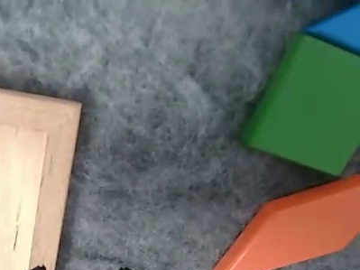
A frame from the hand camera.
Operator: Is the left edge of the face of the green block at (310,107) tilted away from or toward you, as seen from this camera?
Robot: toward
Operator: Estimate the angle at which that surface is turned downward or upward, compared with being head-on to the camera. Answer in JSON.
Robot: {"direction": "down", "degrees": 11}
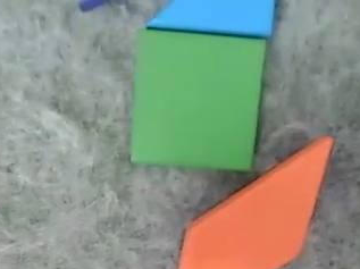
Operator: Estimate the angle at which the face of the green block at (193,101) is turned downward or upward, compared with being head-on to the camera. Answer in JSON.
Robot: {"direction": "up", "degrees": 5}
